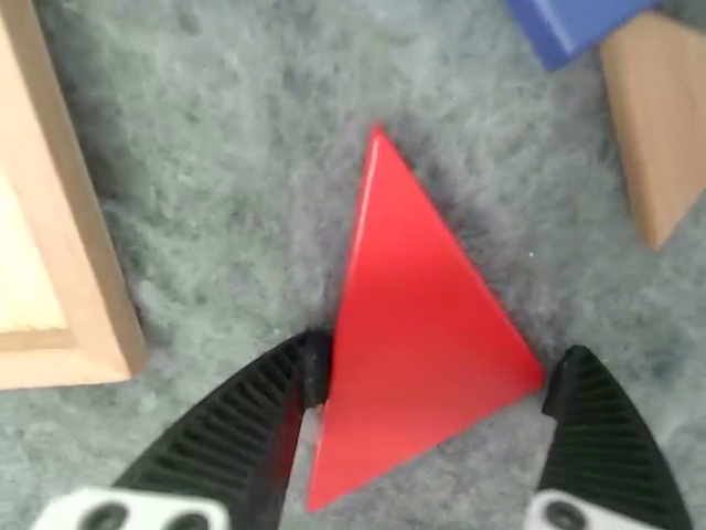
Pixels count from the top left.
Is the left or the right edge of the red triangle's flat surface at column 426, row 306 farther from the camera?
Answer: the right edge
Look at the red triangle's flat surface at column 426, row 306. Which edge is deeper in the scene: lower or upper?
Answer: the lower edge
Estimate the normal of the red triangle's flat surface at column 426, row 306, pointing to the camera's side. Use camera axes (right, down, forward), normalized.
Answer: [0.13, 0.36, -0.92]
